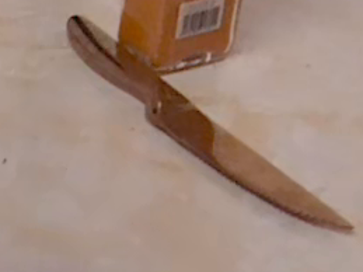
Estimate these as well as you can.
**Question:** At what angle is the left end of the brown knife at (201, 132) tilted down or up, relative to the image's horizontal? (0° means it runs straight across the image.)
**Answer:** 38 degrees up

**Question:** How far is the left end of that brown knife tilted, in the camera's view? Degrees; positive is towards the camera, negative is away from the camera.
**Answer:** -46

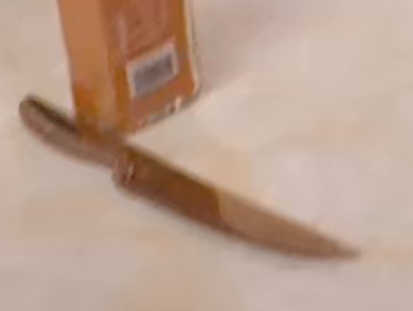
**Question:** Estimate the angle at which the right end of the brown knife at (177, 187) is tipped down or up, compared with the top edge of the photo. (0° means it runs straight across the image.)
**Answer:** 25 degrees down

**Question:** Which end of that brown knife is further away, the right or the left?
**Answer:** Left

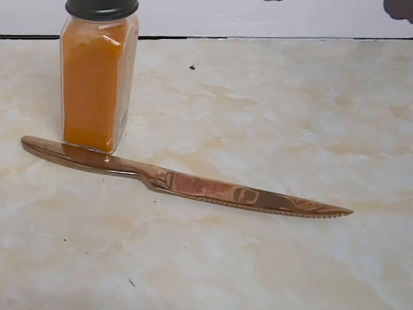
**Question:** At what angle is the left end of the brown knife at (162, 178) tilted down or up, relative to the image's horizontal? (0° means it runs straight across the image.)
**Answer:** 14 degrees up

